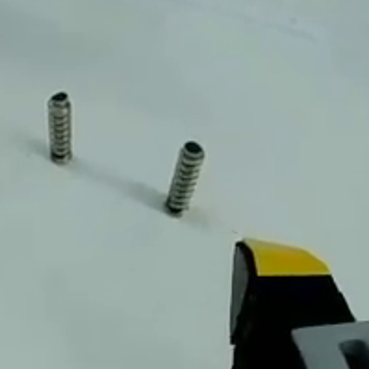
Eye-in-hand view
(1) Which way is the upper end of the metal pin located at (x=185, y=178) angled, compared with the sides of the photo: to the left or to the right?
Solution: right
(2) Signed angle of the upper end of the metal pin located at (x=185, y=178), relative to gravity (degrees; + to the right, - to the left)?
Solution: 0
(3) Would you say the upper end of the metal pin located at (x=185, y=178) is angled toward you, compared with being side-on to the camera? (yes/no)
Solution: yes
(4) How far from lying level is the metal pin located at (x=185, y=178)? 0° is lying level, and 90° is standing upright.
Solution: 82 degrees
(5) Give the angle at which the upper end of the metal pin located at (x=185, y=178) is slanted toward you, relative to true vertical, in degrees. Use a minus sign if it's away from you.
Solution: -8
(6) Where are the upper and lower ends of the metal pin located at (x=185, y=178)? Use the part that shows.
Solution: (x=196, y=142) and (x=173, y=214)
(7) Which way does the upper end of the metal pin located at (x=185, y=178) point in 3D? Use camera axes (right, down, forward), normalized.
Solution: (0.23, -0.75, -0.62)
